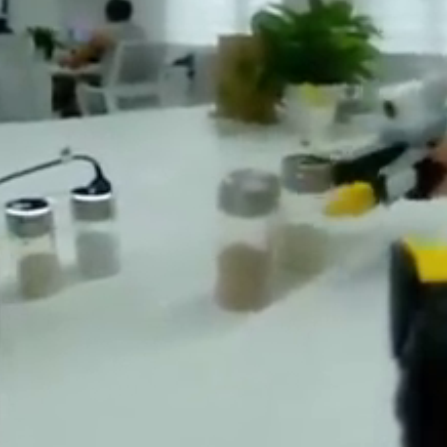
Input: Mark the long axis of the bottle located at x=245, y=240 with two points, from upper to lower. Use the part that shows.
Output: x=251, y=169 and x=238, y=311
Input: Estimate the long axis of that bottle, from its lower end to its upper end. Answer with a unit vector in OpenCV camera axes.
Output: (0.05, -0.92, -0.39)
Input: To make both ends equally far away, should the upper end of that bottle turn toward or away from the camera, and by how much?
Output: Turn it 26 degrees away from the camera.
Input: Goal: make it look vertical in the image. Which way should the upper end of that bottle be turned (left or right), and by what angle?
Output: Turn it 5 degrees left.
